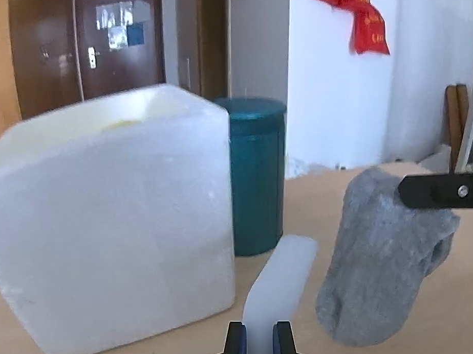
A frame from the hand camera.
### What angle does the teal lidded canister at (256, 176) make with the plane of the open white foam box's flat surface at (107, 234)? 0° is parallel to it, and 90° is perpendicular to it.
0 degrees

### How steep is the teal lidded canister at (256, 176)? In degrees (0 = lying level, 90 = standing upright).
88 degrees

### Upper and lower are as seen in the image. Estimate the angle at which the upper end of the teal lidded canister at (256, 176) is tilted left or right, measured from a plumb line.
left by 1 degree

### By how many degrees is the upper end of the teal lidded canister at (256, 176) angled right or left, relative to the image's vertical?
left by 1 degree

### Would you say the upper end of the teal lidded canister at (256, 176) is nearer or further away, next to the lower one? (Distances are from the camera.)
nearer

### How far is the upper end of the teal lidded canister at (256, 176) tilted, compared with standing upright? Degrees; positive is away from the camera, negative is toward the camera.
-1

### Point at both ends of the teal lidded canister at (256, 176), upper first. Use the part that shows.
(254, 97) and (258, 256)

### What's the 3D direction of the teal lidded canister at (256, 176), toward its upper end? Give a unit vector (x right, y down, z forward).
x=-0.06, y=-0.90, z=-0.43

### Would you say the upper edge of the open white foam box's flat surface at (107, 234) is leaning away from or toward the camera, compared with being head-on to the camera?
toward

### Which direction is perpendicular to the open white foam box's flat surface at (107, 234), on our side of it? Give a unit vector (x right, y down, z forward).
x=0.40, y=0.37, z=-0.84

